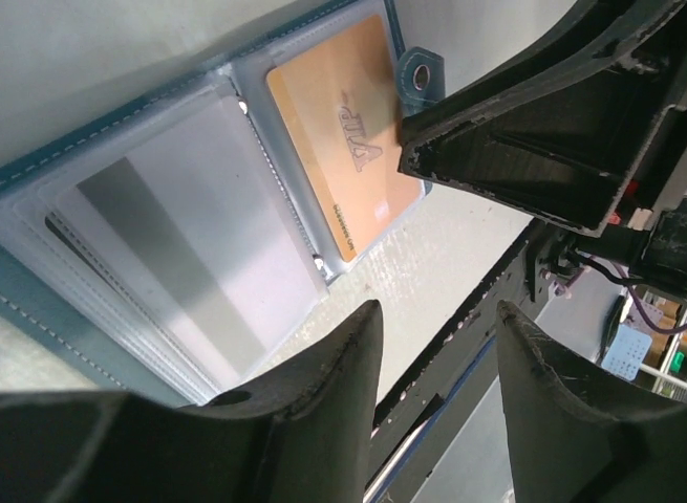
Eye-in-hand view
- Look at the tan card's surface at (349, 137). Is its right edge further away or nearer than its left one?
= Further away
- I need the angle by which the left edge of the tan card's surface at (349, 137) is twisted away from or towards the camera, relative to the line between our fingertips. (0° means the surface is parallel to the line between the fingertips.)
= Towards by 54 degrees
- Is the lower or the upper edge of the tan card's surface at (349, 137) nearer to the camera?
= Upper
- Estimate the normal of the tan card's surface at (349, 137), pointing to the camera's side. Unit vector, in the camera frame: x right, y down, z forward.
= [0.68, 0.33, -0.65]
